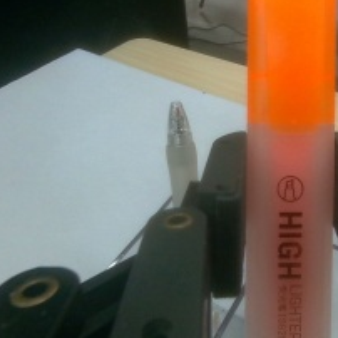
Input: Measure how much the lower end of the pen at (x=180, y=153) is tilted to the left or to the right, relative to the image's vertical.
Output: To the right by 2 degrees
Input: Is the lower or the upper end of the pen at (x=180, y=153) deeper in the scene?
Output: The lower end
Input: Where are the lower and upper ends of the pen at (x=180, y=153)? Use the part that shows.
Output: (x=182, y=206) and (x=178, y=101)
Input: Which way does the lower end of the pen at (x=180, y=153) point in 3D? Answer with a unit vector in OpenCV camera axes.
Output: x=0.05, y=0.97, z=0.24
